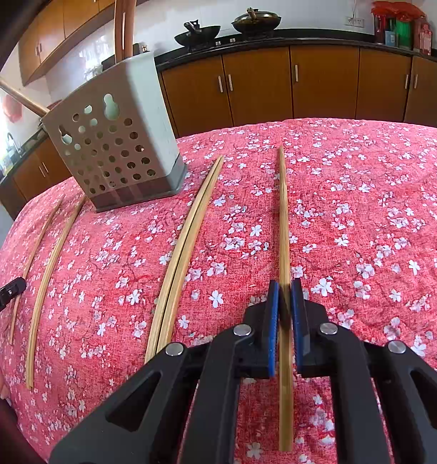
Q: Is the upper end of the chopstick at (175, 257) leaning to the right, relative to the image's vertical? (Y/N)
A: Y
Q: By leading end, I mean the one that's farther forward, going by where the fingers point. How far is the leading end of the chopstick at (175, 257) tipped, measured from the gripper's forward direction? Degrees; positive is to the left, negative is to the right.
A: -2
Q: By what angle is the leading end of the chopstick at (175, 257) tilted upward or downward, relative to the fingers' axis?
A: up by 35°
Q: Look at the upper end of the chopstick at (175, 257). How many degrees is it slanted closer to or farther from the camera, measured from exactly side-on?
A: farther by 36°
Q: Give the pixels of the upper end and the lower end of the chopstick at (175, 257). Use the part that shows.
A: (219, 155) and (148, 363)
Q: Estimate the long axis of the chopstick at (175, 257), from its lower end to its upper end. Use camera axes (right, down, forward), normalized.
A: (0.22, -0.76, 0.61)
